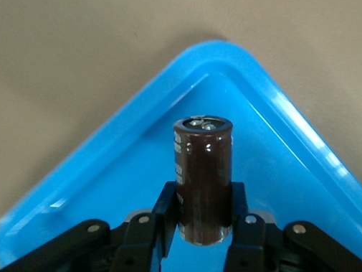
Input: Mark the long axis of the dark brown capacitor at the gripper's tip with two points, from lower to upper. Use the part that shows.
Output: <207, 244> and <200, 115>
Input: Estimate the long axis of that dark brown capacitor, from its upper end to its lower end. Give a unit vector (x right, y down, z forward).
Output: x=0.08, y=0.95, z=0.30
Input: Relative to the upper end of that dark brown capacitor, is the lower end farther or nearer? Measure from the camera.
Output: Farther
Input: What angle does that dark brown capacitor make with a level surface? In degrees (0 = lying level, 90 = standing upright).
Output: 0°
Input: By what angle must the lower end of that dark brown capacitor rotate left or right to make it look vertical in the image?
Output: Turn it 3° left
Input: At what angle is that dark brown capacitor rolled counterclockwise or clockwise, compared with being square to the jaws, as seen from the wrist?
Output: 1° counterclockwise
